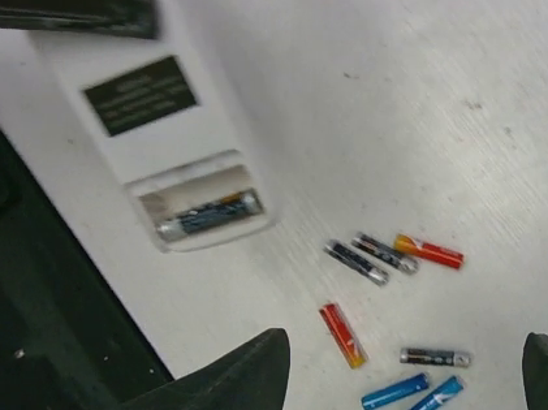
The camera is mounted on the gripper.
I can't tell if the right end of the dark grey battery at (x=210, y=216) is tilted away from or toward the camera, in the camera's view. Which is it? toward
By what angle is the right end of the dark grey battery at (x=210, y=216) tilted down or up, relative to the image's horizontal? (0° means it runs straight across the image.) 20 degrees up
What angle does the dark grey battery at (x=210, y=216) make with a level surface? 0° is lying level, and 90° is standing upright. 1 degree
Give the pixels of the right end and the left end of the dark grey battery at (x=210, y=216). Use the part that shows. (x=258, y=198) and (x=159, y=234)
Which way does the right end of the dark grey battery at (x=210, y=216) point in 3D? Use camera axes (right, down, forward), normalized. (0.88, -0.33, -0.34)
